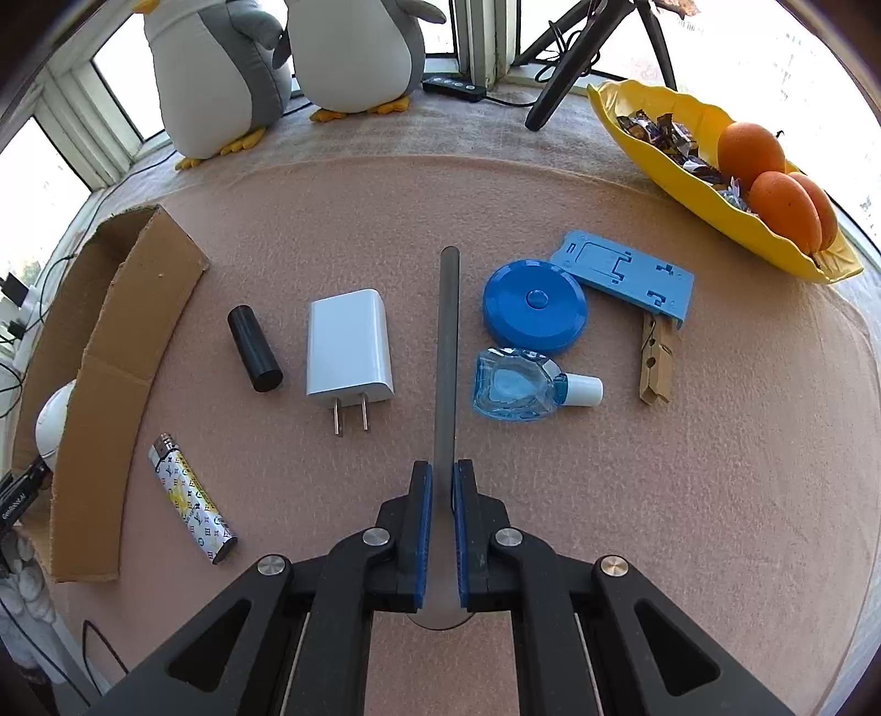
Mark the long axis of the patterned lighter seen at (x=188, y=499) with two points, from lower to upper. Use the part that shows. (x=228, y=556) and (x=155, y=438)
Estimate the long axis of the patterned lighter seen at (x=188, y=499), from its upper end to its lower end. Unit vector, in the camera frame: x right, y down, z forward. x=0.77, y=0.56, z=-0.31
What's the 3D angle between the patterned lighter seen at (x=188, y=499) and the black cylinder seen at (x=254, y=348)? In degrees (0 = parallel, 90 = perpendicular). 16°
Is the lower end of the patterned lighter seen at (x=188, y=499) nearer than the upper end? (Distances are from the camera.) yes
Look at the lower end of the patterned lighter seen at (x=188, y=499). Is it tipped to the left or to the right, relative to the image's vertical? right
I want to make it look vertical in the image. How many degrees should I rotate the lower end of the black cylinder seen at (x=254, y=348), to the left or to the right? turn it left by 22°
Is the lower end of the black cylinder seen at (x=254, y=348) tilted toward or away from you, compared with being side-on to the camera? toward
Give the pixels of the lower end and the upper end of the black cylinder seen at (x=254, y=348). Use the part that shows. (x=272, y=390) and (x=237, y=305)
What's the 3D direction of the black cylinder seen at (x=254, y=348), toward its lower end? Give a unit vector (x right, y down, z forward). x=0.58, y=0.74, z=-0.34
